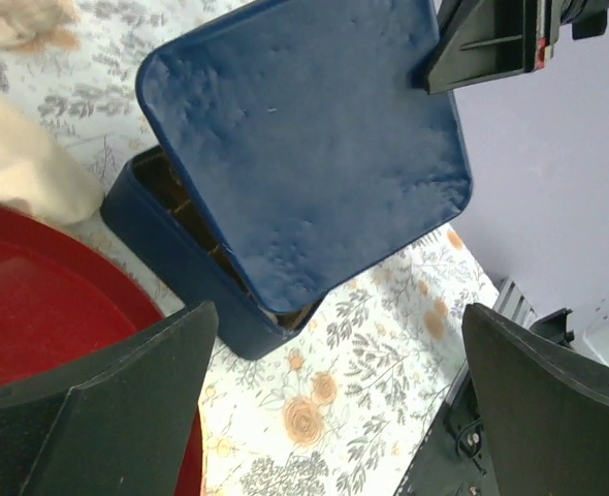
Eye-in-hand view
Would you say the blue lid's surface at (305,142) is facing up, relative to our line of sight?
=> no
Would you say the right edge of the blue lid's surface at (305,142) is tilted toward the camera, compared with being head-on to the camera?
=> no
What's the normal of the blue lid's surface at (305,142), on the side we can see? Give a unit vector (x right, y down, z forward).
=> x=0.30, y=0.35, z=-0.89
